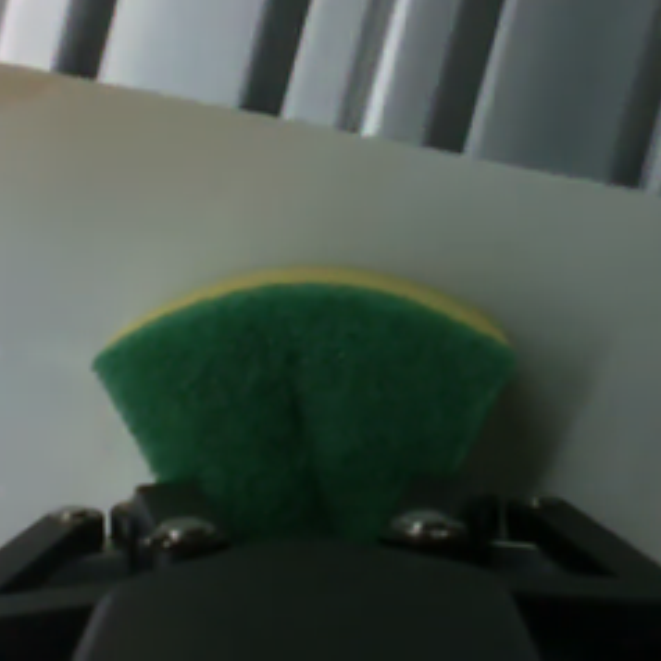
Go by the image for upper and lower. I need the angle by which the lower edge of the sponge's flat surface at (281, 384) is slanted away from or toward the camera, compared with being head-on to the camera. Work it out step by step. Normal (right, down, forward): [0.02, -0.45, -0.89]
Result: 24° toward the camera
